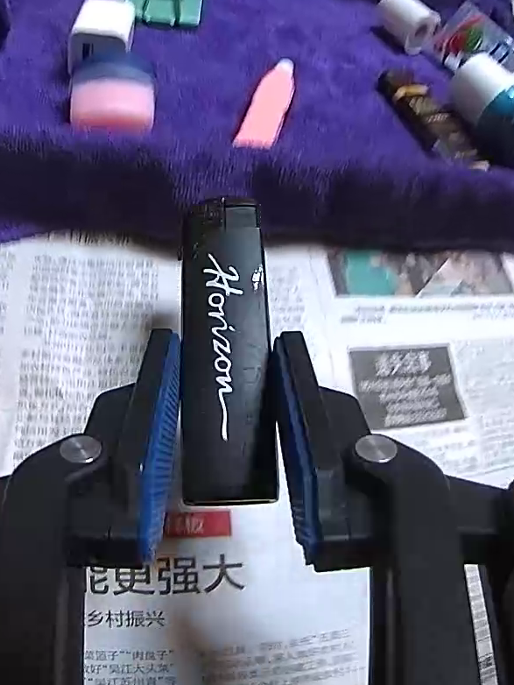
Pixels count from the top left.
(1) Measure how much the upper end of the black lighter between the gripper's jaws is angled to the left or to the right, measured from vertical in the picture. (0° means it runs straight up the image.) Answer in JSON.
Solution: {"direction": "left", "degrees": 1}
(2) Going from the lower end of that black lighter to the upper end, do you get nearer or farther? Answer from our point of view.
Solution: farther
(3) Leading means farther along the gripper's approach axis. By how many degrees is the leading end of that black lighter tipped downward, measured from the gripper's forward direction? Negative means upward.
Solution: -47
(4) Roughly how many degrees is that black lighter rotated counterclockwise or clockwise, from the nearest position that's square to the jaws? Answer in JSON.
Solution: {"direction": "CCW", "degrees": 1}
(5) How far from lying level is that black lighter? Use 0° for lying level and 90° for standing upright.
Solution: 12 degrees
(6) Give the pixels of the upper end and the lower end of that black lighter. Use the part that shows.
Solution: (223, 199) and (228, 506)
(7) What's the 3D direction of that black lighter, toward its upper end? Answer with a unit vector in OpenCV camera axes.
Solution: (-0.03, -0.97, 0.24)
